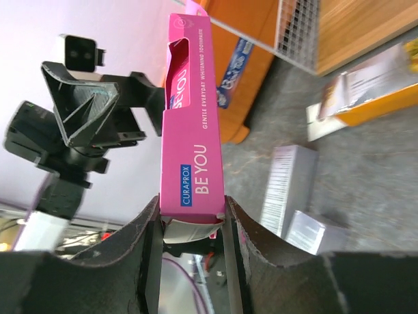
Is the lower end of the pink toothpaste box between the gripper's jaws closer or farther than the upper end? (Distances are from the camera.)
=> Closer.
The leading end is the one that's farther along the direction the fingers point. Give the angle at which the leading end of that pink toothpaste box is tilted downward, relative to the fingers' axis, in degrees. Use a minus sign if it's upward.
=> -10
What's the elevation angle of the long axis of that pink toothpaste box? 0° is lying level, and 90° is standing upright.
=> 2 deg.
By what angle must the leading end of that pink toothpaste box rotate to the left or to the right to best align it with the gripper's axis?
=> 0 deg.
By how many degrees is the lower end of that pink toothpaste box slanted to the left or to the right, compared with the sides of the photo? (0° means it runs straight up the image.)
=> 0 deg.
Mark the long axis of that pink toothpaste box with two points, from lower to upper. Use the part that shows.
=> [191, 242] and [191, 1]
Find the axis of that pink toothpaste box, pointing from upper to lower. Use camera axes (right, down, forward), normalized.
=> (0.04, 0.85, -0.52)
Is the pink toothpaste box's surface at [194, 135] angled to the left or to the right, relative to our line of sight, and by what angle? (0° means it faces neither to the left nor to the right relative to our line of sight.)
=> 5 deg to the right.
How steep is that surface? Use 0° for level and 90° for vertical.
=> 70 deg.
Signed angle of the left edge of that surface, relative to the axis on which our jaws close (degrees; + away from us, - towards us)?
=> -5
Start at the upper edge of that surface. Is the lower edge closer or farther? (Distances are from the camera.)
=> Closer.
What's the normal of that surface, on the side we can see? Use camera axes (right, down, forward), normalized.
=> (0.13, -0.50, -0.85)
